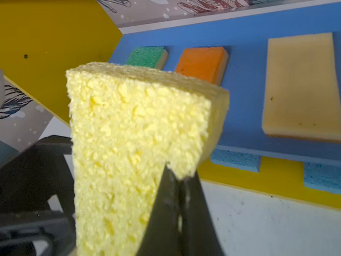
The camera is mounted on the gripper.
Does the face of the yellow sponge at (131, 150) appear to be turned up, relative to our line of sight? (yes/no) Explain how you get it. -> Normal (right, down, forward): [-0.55, 0.29, -0.78]
Result: No
